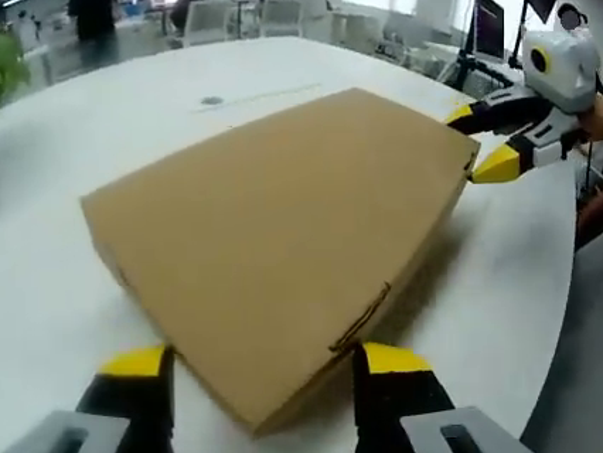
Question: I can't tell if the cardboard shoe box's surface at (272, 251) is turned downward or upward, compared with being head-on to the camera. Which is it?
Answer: Up

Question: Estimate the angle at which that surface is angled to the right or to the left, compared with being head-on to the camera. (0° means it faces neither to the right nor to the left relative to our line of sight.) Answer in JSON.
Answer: {"direction": "right", "degrees": 4}

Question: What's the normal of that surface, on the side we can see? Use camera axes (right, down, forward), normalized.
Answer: (0.12, -0.69, -0.71)

